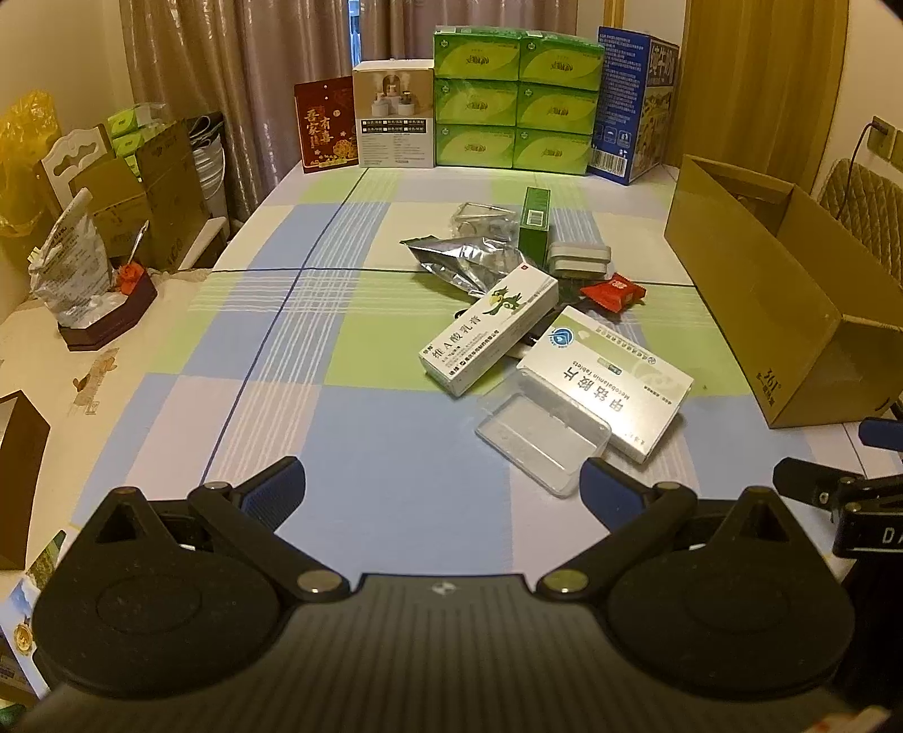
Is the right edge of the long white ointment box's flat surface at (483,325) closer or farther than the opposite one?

closer

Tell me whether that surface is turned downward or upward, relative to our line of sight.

up

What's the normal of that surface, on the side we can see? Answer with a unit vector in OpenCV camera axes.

(-0.20, -0.53, -0.82)

